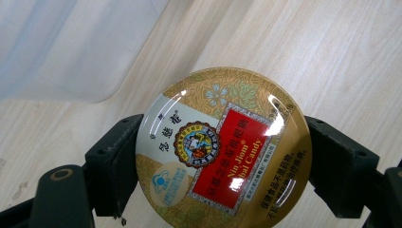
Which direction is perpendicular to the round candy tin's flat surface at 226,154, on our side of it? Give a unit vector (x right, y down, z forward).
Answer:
x=-0.04, y=0.04, z=-1.00
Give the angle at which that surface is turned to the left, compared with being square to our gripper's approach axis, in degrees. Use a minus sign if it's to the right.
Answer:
2
